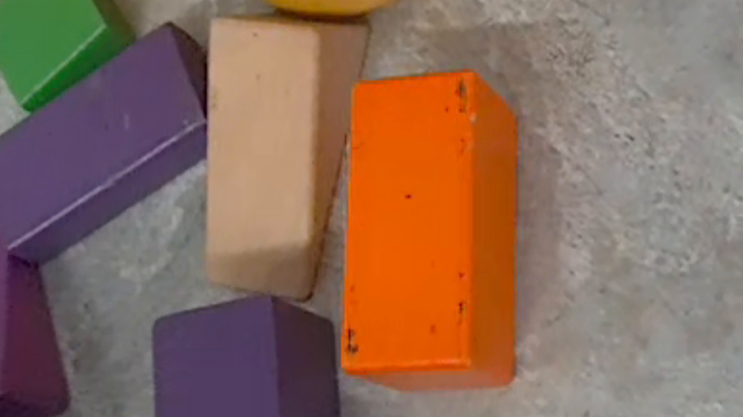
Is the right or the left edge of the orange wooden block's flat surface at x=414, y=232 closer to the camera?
The right edge

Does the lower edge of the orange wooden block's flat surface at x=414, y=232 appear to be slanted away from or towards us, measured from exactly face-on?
Towards us

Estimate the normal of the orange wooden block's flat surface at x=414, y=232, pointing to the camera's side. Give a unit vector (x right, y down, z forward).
(-0.37, -0.20, -0.91)

